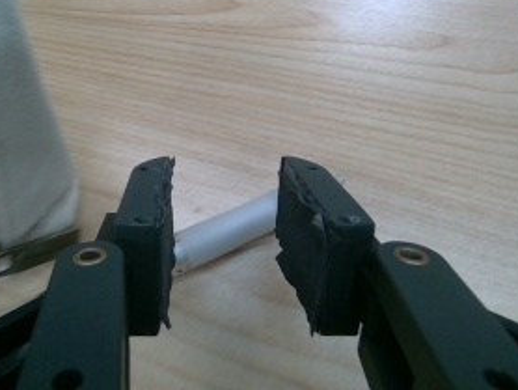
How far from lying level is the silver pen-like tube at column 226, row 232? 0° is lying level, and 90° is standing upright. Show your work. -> Ends: right column 285, row 204; left column 167, row 261
Axis, left to right (right, down, forward): [0.88, -0.42, 0.24]
Up: [0.07, -0.37, -0.93]
Result: 0 degrees
